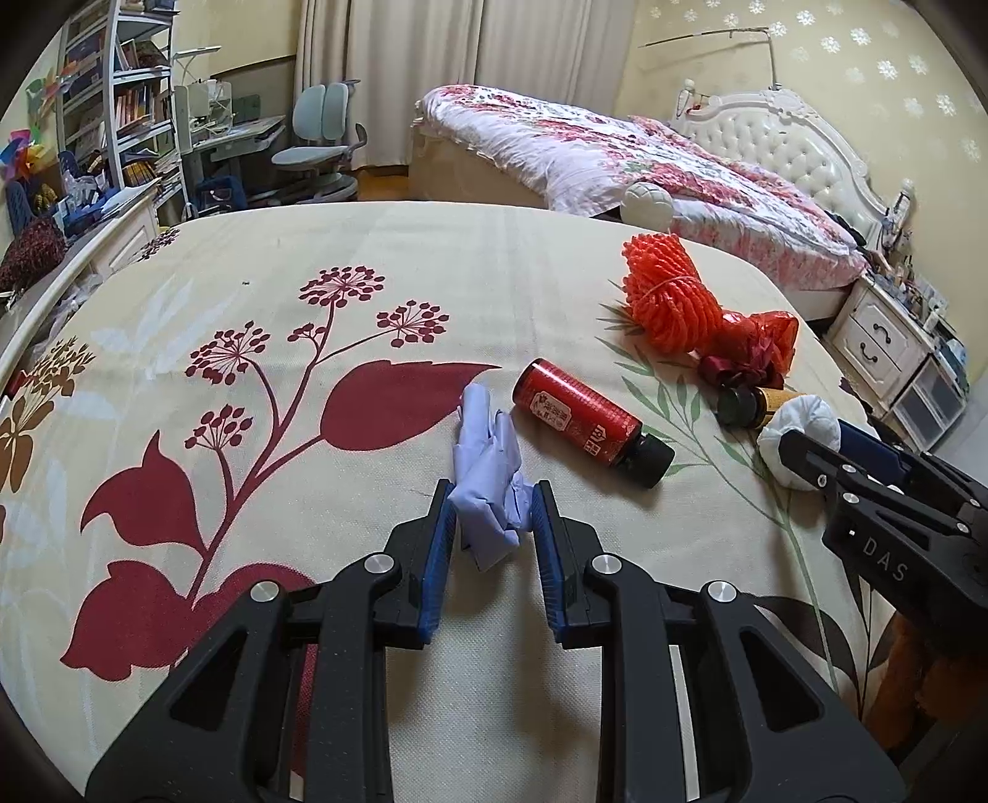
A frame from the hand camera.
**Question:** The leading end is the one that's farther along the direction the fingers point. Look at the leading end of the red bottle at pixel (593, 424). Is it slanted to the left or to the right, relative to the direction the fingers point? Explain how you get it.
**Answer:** Ends: left (521, 374); right (663, 475)
Axis, right to left (right, down, forward): x=-0.77, y=-0.56, z=0.29
Fingers: x=-0.01, y=-0.27, z=0.96
Result: Left.

